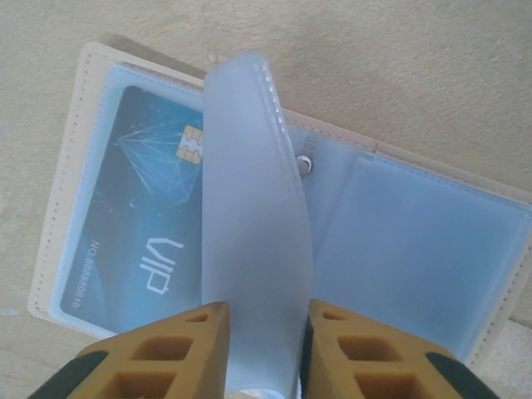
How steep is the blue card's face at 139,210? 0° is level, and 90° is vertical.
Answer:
2 degrees
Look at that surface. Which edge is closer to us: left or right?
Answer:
the right edge
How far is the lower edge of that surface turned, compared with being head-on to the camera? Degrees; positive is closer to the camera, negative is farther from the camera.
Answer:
-13
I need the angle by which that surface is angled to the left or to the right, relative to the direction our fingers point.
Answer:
to the left by 9 degrees
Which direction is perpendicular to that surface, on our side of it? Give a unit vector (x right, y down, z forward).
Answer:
x=-0.15, y=0.16, z=-0.98
